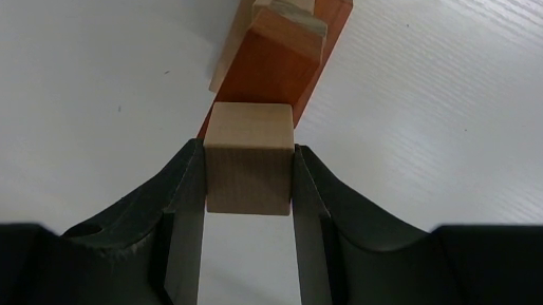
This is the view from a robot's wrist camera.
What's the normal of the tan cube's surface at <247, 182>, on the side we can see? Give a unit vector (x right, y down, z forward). (0.00, 0.56, -0.83)
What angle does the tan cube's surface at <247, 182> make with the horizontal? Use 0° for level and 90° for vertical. 9°.
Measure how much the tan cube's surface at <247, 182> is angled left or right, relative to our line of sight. Left by 4°.
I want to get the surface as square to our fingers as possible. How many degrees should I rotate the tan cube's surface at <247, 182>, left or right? Turn it right by 3°.
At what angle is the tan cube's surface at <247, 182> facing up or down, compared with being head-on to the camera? Down by 38°.
